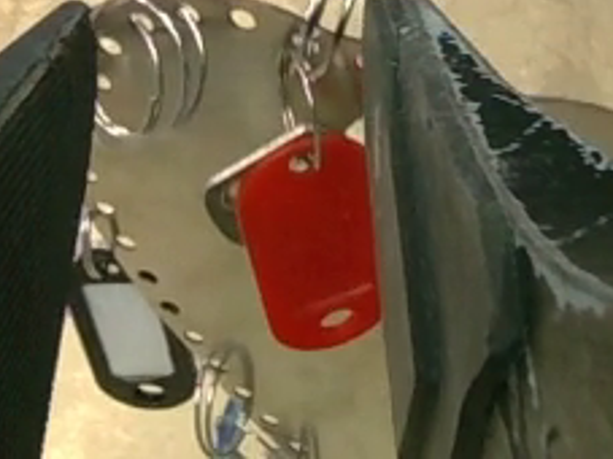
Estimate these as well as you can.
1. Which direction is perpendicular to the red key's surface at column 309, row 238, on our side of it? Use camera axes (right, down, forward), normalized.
x=0.08, y=0.51, z=-0.86
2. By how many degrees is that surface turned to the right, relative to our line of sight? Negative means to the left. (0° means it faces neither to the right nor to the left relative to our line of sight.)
6
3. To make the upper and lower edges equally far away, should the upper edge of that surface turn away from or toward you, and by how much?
turn it 31° away from me
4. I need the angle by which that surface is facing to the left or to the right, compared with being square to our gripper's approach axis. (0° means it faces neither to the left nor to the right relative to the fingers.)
5° to the right
